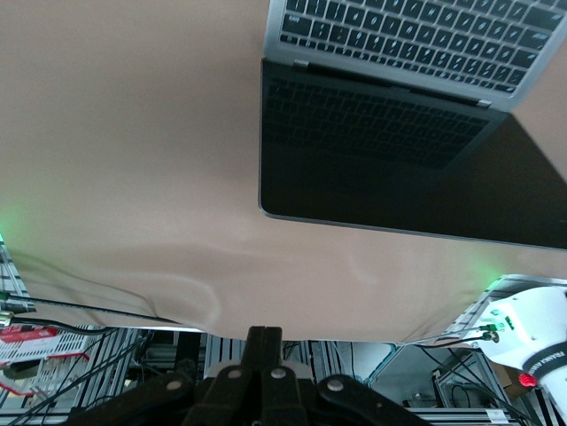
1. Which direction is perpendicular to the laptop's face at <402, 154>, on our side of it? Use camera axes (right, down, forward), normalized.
[0.22, -0.65, -0.73]
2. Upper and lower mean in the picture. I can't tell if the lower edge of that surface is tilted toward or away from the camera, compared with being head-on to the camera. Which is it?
toward
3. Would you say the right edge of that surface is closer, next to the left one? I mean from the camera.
nope
